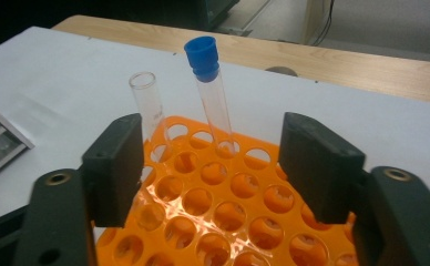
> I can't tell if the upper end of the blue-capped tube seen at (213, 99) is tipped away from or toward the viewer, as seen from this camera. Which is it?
toward the viewer
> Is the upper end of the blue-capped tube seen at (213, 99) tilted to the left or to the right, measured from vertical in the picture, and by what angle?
14 deg to the left
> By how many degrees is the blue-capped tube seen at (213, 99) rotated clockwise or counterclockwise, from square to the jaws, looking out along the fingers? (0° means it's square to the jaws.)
17 deg counterclockwise
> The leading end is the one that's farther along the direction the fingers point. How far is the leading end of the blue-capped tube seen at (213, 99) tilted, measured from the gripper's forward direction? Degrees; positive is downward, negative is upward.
60
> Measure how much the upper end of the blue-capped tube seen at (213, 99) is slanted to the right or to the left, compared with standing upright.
4 deg to the left
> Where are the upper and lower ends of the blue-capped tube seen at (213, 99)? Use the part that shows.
(198, 37) and (228, 157)
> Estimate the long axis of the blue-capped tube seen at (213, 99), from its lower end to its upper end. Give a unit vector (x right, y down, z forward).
x=-0.18, y=-0.65, z=-0.74
